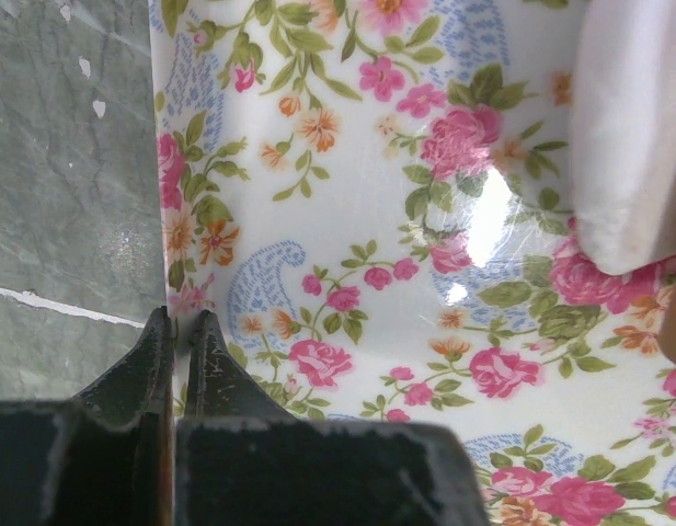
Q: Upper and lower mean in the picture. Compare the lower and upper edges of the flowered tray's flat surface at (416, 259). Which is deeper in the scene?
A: lower
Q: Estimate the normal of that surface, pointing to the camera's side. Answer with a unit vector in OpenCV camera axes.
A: (0.05, 0.45, -0.89)
